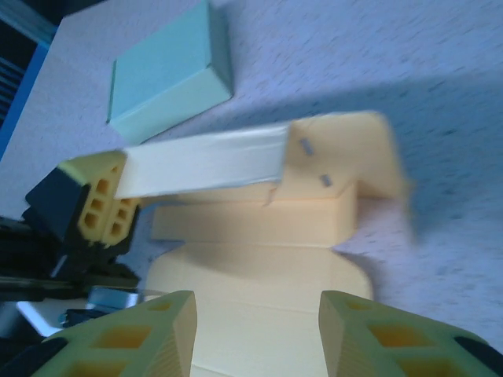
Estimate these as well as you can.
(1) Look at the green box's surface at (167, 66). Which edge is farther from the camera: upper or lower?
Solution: upper
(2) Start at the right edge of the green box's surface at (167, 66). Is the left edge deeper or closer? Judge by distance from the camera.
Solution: deeper
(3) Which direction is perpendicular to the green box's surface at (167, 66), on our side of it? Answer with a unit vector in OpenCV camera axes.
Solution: [-0.49, -0.31, -0.82]
